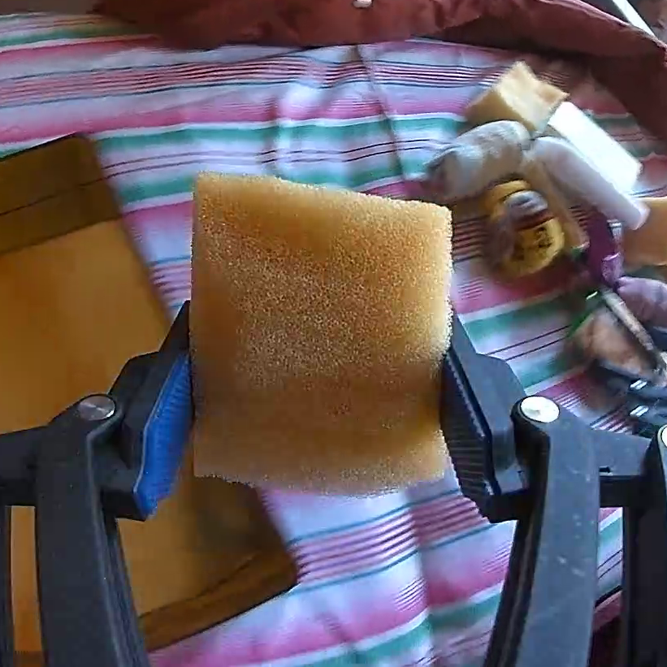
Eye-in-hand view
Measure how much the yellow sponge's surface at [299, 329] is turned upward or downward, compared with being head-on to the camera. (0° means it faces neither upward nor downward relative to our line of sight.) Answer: Down by 10°.
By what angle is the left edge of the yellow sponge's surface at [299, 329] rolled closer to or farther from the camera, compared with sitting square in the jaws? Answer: Farther by 3°.
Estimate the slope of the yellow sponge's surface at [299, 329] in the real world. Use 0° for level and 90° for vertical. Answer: 32°.
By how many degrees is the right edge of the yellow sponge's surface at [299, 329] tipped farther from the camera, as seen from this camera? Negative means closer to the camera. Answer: -4
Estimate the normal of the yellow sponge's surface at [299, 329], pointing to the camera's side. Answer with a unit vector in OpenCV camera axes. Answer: (-0.01, 0.18, -0.98)
